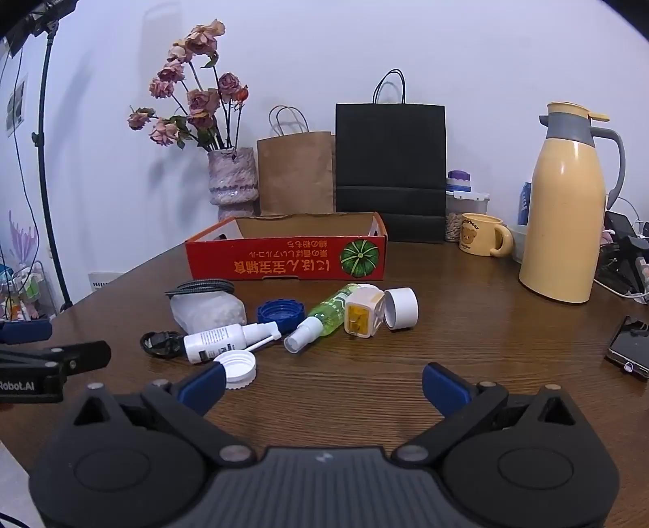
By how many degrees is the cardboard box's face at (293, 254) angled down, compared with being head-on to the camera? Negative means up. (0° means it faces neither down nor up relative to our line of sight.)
21
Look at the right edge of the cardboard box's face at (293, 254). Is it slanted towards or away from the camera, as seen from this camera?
towards
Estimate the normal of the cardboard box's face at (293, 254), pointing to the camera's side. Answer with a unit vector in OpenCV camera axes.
(-0.09, 0.37, -0.92)
